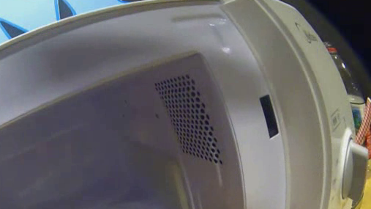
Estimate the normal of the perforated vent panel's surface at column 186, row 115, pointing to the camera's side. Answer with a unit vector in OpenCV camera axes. (-0.81, 0.31, -0.50)
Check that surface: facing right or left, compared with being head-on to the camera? Left.
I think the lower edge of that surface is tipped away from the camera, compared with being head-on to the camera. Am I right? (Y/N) Y
